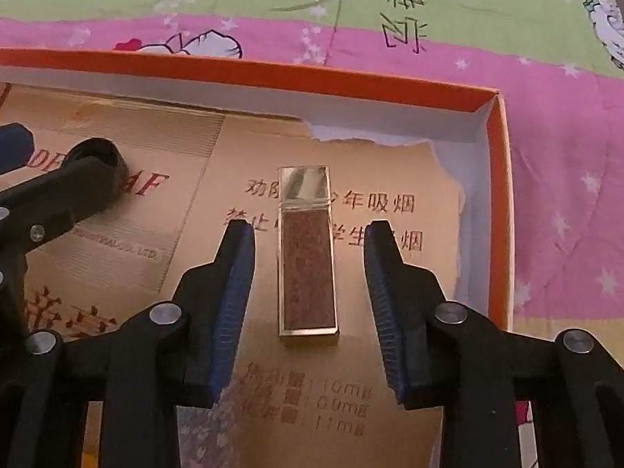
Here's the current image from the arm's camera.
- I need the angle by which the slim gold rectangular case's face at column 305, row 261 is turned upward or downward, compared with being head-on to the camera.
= 20° upward
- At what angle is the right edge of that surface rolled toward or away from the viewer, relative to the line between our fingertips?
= 6° toward the viewer
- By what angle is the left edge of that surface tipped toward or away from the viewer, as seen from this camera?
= 7° away from the viewer
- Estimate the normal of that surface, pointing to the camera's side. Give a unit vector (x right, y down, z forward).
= (-0.10, -0.40, -0.91)
